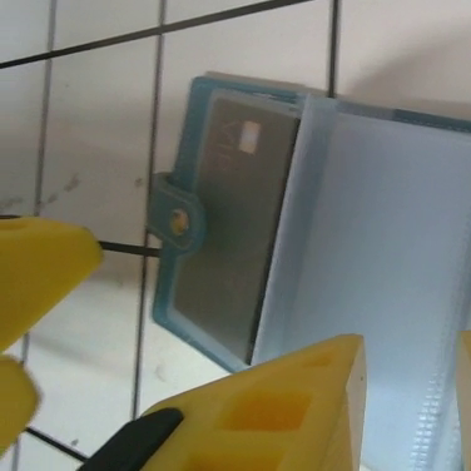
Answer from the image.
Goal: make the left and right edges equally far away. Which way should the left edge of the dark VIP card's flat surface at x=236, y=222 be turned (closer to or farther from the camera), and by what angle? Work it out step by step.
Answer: Normal (right, down, forward): x=-0.77, y=0.00, z=-0.64
Result: turn it 50 degrees closer to the camera
